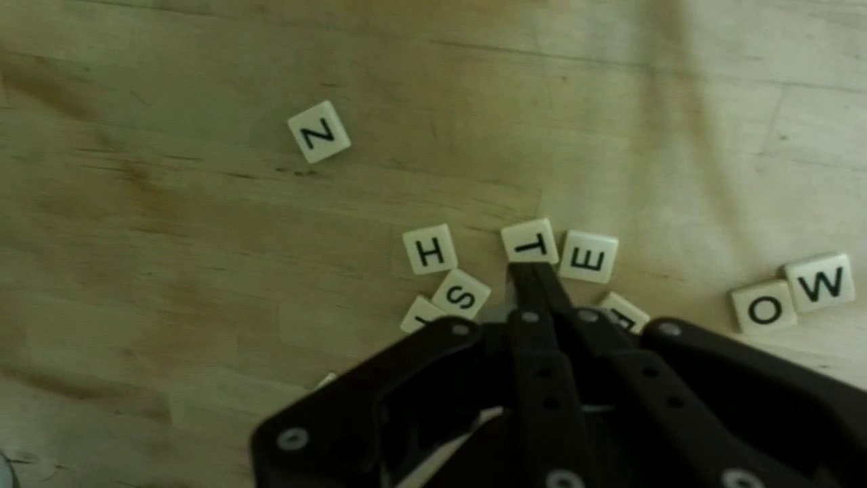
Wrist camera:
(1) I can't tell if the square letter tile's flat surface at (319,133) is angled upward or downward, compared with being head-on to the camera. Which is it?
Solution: down
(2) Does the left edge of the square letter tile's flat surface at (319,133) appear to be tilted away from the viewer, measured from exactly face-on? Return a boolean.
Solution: true
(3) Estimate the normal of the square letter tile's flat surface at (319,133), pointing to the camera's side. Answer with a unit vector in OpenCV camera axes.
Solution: (-0.17, 0.36, -0.92)
